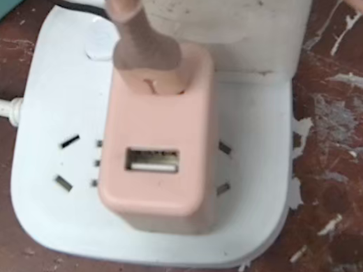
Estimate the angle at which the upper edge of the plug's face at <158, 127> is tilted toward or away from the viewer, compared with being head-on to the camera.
15° away.

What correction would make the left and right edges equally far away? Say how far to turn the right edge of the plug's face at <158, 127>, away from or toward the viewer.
Turn it 8° away from the viewer.

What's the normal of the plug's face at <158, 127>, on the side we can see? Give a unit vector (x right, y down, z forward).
x=-0.09, y=-0.24, z=-0.97

